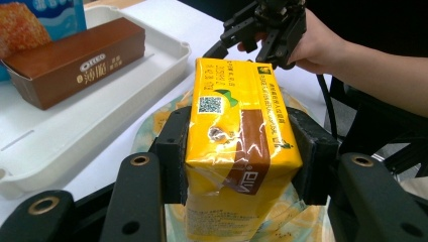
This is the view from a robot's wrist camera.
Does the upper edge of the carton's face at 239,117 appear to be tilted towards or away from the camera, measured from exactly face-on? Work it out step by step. Normal (right, down, forward): [0.09, -0.65, -0.75]
Result: away from the camera
